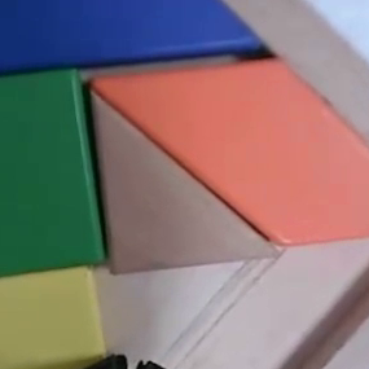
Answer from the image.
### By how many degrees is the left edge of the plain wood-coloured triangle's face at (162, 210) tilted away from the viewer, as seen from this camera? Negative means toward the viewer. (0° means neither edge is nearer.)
-5

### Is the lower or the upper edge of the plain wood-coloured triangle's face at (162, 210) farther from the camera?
lower

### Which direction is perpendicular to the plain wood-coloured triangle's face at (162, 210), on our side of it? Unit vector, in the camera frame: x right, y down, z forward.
x=0.13, y=0.12, z=-0.98

